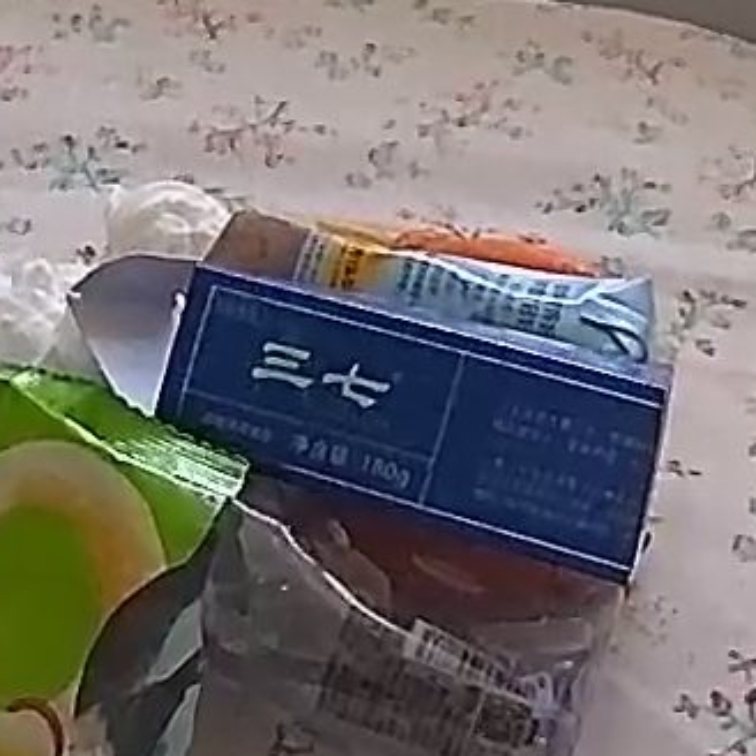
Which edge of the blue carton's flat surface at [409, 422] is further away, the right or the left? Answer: Left
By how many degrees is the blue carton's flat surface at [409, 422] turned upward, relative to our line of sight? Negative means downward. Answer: 6
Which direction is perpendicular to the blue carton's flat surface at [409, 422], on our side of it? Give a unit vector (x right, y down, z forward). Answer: x=-0.27, y=-0.14, z=-0.95
